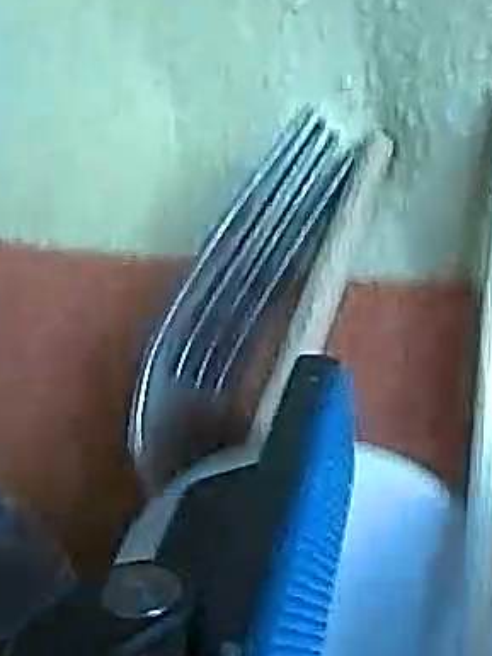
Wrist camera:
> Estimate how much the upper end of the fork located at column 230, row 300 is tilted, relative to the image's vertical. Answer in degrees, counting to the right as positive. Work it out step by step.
Ends: upper column 328, row 117; lower column 136, row 484
Result: 28
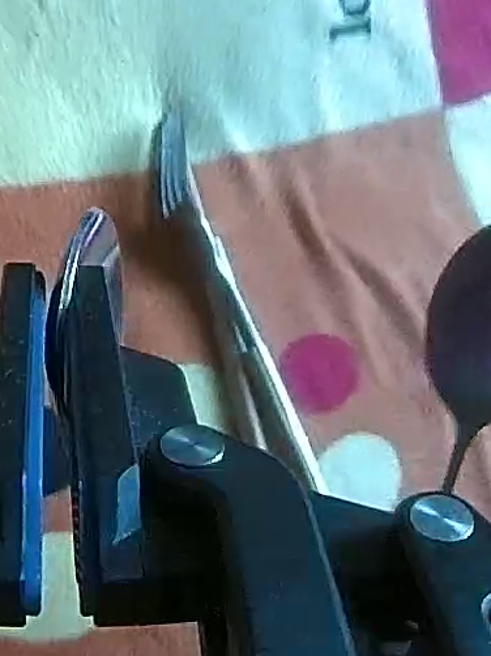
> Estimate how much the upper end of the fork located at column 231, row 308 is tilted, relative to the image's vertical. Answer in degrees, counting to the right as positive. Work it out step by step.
Ends: upper column 144, row 118; lower column 314, row 497
Result: -24
